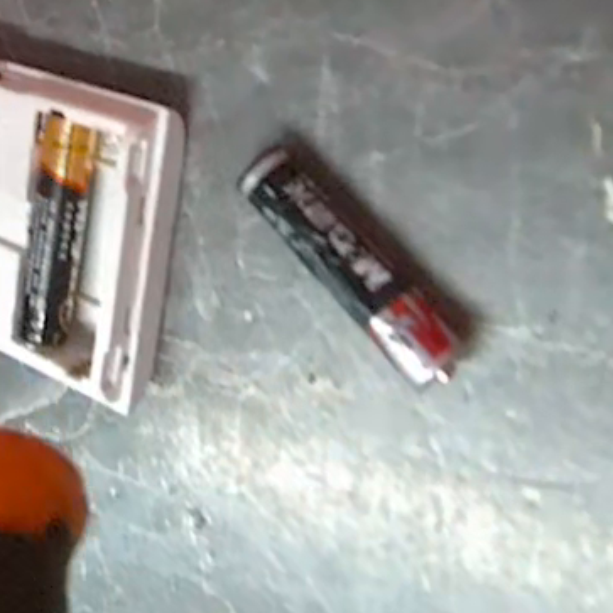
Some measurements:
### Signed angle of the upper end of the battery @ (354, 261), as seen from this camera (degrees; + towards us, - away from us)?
-14

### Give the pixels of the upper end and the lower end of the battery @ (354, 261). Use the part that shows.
(262, 154) and (452, 375)

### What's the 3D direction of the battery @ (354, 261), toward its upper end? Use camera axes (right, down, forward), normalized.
x=-0.62, y=-0.75, z=0.24

